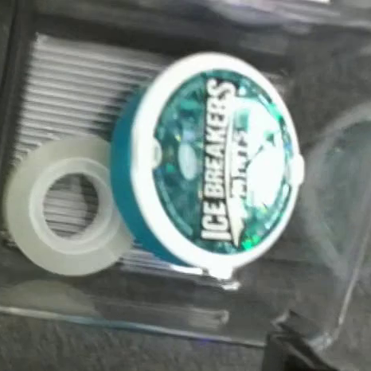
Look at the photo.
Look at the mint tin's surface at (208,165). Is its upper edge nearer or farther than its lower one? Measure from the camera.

farther

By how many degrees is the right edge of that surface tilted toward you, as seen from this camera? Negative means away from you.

-38

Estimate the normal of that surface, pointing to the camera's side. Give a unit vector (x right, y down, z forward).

(0.58, -0.15, -0.80)

